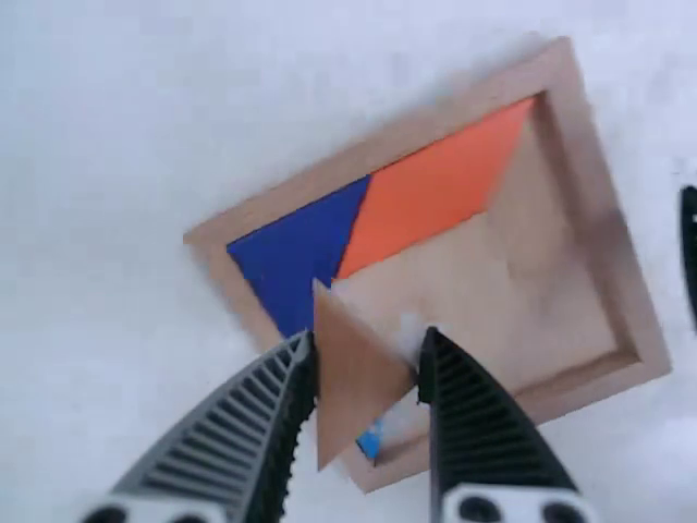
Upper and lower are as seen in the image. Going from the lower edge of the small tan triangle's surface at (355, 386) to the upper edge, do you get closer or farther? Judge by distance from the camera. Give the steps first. Normal (right, down, forward): x=0.16, y=0.33, z=-0.93
Result: Closer
